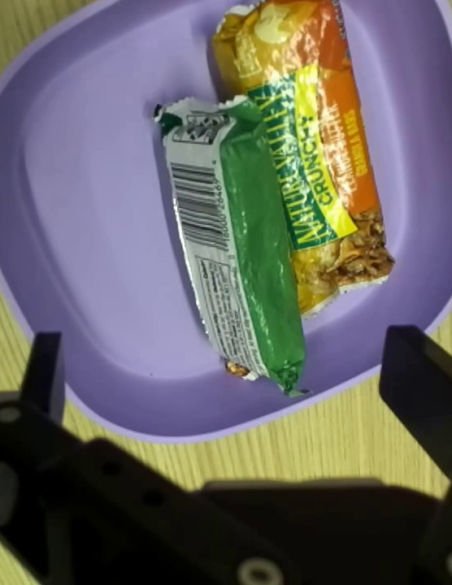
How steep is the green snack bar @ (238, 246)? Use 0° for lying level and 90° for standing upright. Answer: 3 deg
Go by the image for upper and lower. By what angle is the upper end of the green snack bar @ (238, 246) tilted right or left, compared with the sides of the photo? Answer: left by 13 deg
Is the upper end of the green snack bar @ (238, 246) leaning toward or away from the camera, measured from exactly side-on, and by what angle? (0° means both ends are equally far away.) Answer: toward by 24 deg
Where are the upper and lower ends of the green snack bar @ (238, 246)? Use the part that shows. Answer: (204, 92) and (272, 399)
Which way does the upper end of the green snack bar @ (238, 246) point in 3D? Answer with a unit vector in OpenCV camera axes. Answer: [-0.21, -0.87, -0.44]
